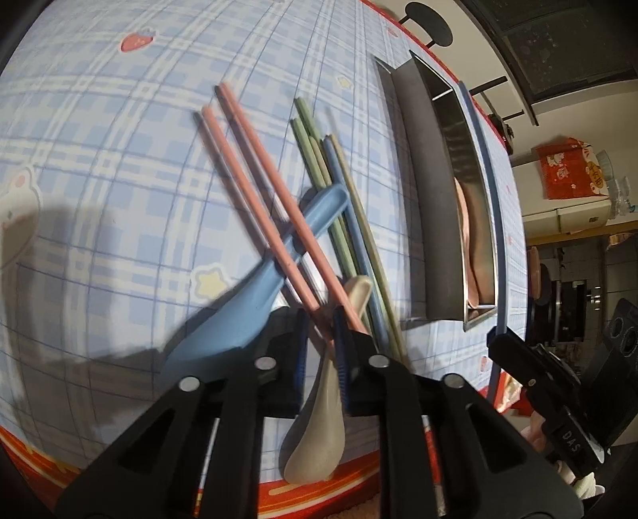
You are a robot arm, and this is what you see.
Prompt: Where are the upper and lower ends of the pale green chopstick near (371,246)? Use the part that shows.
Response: (332,134) and (401,361)

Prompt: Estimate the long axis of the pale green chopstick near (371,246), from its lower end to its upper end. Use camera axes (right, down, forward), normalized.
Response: x=-0.31, y=-0.95, z=-0.09

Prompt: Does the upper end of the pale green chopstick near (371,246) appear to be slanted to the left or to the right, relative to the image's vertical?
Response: left

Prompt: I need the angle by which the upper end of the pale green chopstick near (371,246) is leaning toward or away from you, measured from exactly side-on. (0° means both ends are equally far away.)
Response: toward by 8 degrees

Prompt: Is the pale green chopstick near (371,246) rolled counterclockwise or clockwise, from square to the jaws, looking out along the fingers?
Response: CCW

